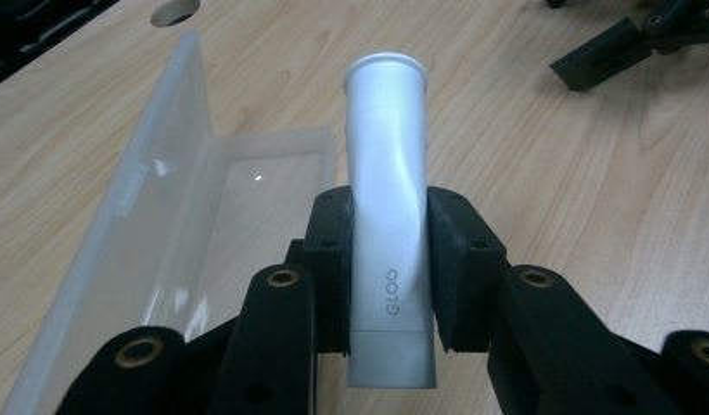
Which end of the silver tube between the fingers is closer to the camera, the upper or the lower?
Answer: the lower end
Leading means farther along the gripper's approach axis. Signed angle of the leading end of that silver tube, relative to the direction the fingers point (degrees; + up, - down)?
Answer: 54
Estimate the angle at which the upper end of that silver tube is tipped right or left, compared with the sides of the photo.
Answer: 2 degrees left
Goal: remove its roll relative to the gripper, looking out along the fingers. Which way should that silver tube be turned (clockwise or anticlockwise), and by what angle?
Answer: 0 degrees
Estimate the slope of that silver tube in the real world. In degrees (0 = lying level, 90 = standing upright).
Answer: 14 degrees
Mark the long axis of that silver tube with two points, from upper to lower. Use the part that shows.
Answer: column 383, row 52 and column 392, row 387
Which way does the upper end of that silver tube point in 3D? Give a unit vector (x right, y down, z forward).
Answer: x=0.00, y=-0.95, z=0.31
